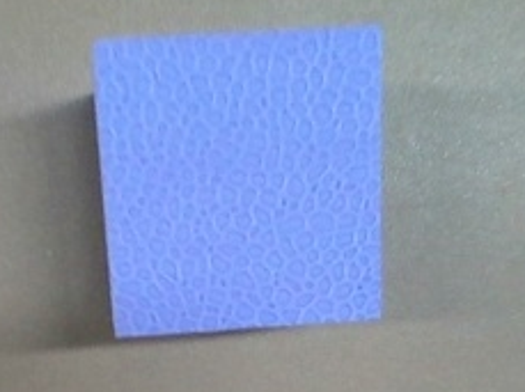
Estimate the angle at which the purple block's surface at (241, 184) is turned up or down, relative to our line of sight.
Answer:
3 degrees up
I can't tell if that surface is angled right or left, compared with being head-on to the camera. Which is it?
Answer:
right
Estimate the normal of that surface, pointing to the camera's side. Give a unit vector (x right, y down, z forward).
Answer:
(0.18, -0.04, -0.98)
